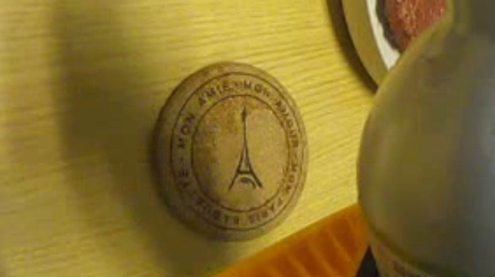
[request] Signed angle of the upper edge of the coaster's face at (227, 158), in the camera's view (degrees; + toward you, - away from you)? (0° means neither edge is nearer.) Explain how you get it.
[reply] Normal (right, down, forward): [0.68, 0.07, -0.73]
Result: 8
